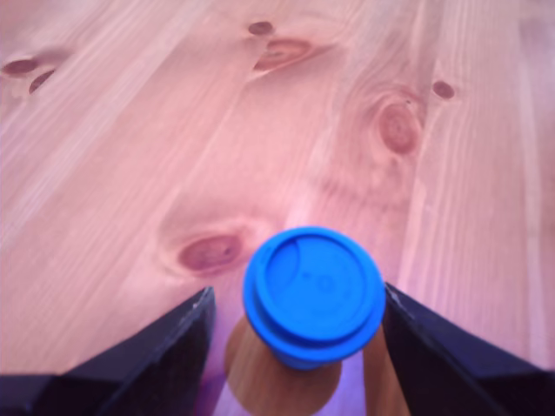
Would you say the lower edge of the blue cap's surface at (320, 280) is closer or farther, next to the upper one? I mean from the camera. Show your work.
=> Normal (right, down, forward): [0.04, -0.56, -0.83]
Result: closer
